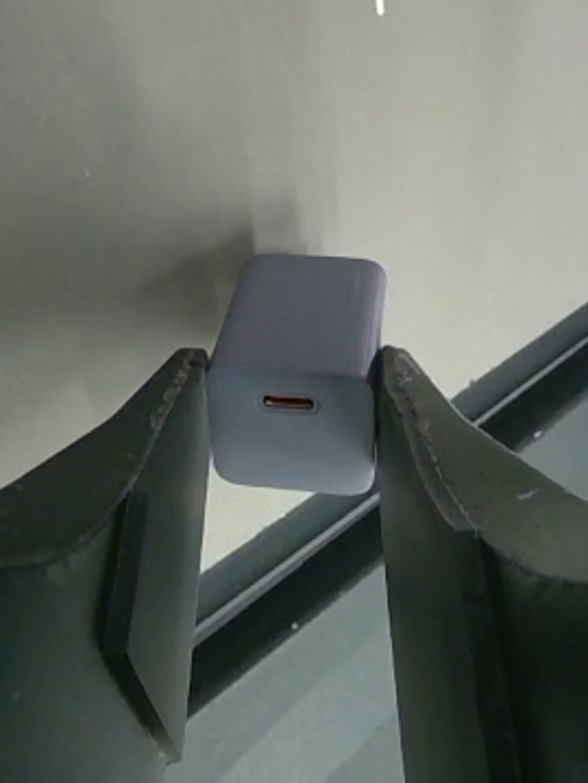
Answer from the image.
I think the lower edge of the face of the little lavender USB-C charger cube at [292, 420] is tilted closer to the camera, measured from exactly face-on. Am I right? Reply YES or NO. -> NO
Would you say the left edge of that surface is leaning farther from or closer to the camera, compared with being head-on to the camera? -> farther
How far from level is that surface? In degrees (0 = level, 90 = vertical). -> 51°
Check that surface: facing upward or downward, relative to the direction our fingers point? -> up
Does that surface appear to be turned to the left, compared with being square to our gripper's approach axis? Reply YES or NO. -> YES
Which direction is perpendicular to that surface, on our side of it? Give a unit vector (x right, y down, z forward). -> [-0.15, 0.66, -0.73]
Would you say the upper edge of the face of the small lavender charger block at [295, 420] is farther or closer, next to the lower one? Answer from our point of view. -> closer
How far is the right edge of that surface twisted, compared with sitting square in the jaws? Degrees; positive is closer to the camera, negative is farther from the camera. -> 9
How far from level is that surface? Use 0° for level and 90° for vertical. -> 52°
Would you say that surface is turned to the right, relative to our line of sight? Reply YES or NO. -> NO
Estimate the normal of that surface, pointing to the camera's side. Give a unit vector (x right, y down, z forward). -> [-0.16, 0.66, -0.73]
